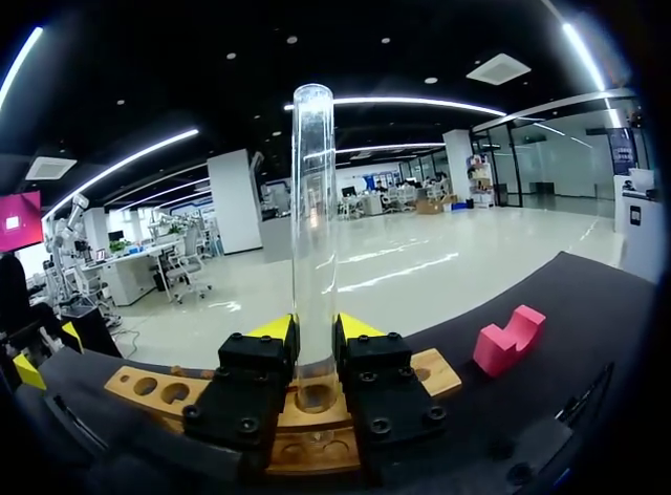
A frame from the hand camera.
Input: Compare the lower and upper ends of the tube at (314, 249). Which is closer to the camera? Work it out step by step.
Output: Ends: upper (314, 84); lower (317, 412)
Axis, lower to upper (right, down, forward): (0.00, -1.00, -0.08)
Result: upper
